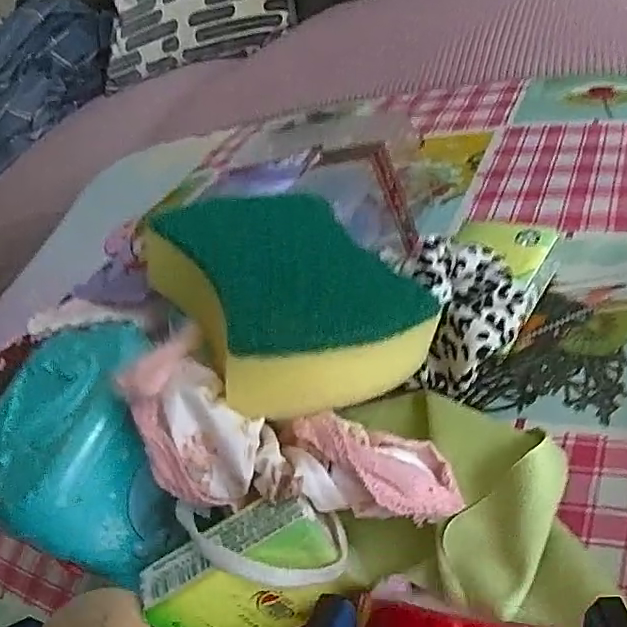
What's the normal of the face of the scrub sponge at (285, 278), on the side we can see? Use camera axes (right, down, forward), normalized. x=0.14, y=-0.81, z=-0.57
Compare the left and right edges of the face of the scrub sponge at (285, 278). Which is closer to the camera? Left
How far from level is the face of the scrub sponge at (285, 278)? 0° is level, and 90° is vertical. 32°
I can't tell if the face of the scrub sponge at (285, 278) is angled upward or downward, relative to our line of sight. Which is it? Up
